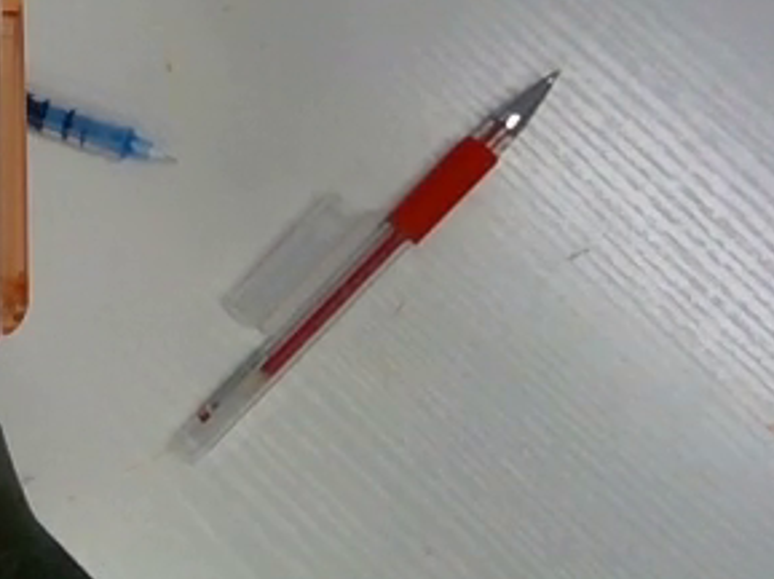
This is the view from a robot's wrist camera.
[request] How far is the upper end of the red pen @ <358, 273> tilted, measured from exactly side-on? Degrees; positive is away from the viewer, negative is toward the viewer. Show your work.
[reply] Ends: upper <557, 72>; lower <180, 451>
Axis, lower to upper (right, down, forward): (0.69, -0.72, -0.01)
Result: -1
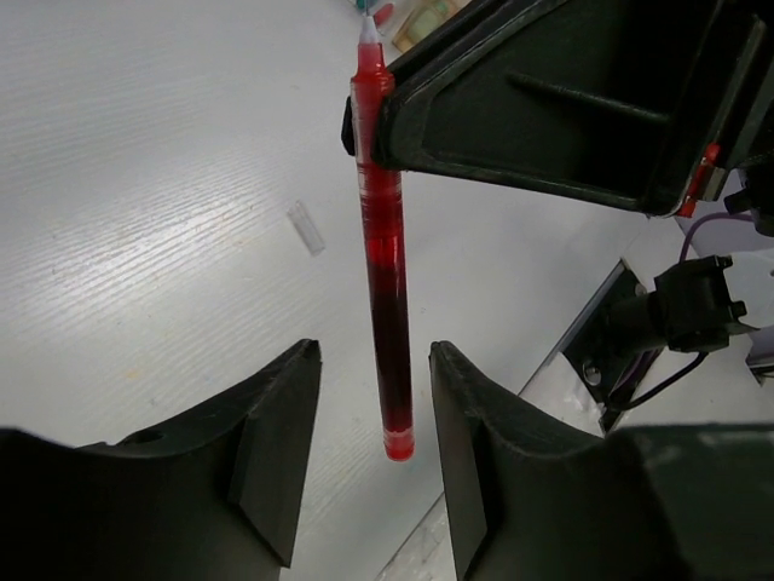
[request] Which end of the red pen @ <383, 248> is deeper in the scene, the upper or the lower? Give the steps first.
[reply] Ends: lower <402, 460>; upper <362, 16>
Axis, upper to lower (right, down, forward): (0.08, 0.89, 0.44)
Result: lower
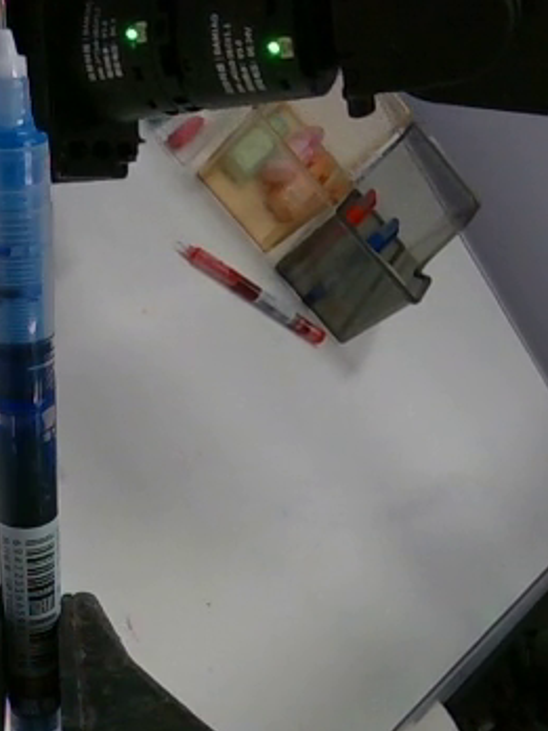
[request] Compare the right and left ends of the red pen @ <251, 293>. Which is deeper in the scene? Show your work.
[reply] Ends: left <179, 244>; right <323, 342>
Axis, right to left (right, down, forward): (-0.74, -0.50, -0.45)
Result: right
